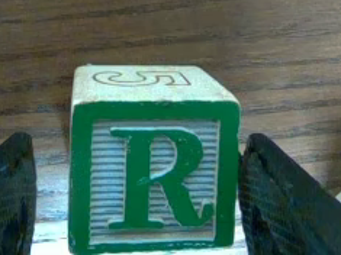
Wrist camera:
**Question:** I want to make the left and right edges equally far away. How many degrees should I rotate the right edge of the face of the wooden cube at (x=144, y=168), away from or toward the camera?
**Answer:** Turn it 7° toward the camera.

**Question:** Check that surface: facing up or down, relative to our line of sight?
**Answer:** Down.

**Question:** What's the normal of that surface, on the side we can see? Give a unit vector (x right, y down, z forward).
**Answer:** x=0.16, y=0.29, z=-0.94

